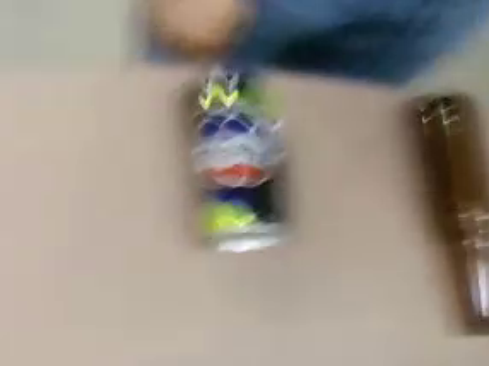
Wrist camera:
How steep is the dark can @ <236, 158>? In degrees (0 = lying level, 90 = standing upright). 1 deg
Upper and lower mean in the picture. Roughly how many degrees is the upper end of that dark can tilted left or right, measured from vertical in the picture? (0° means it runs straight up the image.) Left by 8 deg
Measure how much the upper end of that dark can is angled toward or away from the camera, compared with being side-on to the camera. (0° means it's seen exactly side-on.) Away from the camera by 23 deg
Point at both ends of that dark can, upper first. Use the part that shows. <224, 66> and <249, 249>
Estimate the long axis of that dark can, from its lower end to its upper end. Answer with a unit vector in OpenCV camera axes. (-0.13, -0.93, 0.35)
